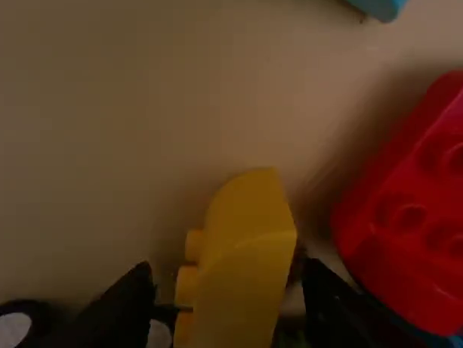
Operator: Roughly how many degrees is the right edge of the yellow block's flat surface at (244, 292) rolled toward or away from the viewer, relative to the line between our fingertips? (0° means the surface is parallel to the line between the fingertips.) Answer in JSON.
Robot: {"direction": "toward", "degrees": 2}
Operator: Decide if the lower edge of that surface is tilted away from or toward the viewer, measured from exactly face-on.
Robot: away
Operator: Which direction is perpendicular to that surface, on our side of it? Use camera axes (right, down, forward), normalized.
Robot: x=-0.02, y=0.44, z=-0.90
